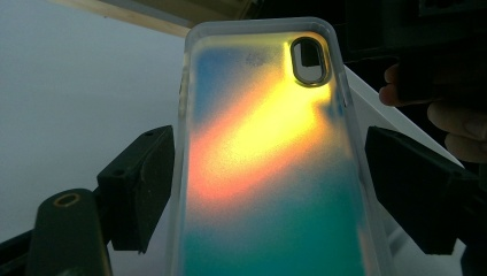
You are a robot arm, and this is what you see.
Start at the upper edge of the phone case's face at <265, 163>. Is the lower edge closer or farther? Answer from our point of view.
closer
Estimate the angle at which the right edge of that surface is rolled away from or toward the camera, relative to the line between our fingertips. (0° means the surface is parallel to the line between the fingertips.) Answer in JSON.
{"direction": "toward", "degrees": 1}
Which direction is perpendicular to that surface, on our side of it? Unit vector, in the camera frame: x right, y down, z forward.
(-0.01, -0.43, -0.90)
